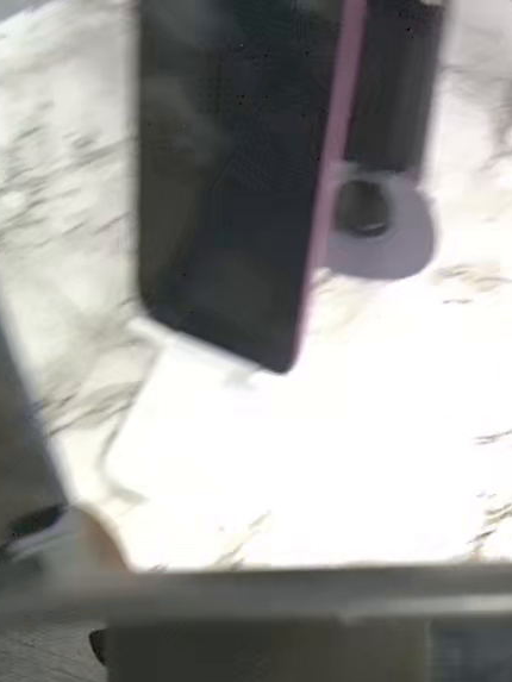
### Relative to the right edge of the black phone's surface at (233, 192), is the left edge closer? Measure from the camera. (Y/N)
N

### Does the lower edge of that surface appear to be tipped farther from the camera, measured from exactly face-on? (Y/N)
Y

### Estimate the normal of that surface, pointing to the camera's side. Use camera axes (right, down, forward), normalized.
(-0.34, 0.42, -0.84)

